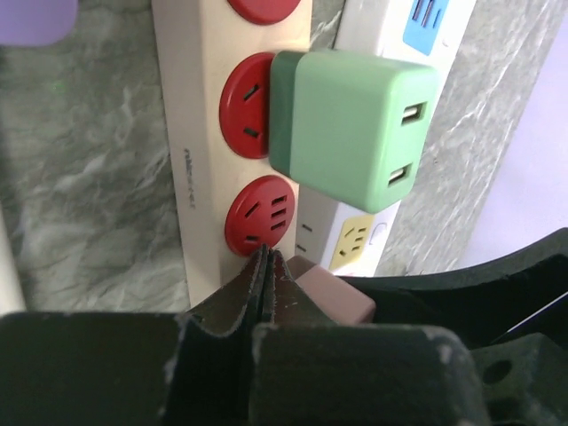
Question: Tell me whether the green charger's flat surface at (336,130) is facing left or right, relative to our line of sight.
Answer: Left.

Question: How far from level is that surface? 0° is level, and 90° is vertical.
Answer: 87°.

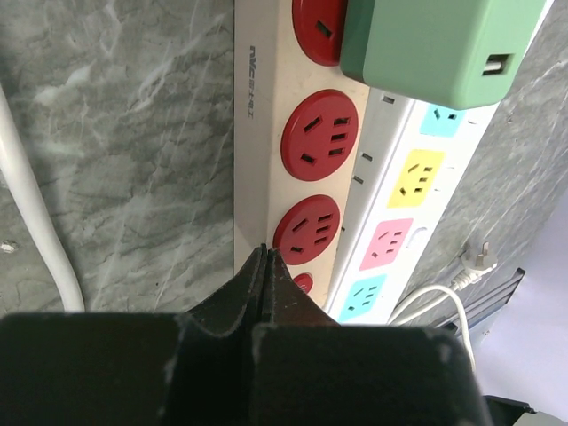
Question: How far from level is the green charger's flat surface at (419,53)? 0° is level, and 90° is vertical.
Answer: 89°.

